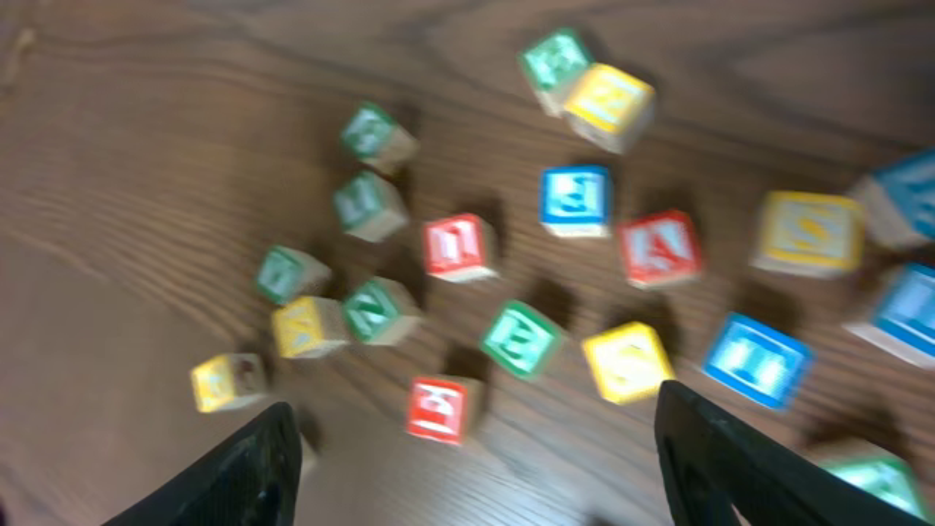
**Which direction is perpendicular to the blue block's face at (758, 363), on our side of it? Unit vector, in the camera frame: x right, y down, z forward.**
(-0.38, -0.17, -0.91)

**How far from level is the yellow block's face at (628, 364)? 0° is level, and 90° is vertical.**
1°.

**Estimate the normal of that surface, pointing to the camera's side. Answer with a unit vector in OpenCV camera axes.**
(-0.38, -0.15, -0.91)

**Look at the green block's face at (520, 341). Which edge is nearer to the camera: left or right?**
The right edge.

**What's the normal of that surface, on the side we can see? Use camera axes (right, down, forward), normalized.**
(-0.37, -0.15, -0.92)

